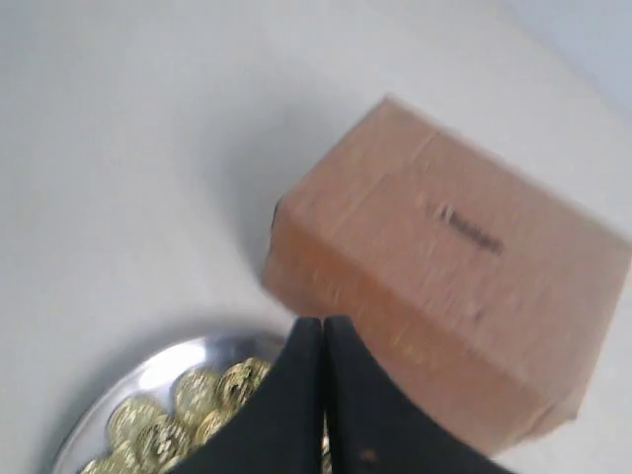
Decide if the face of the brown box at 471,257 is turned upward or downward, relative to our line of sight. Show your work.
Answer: Normal (right, down, forward): [0.14, -0.51, -0.85]
Result: up
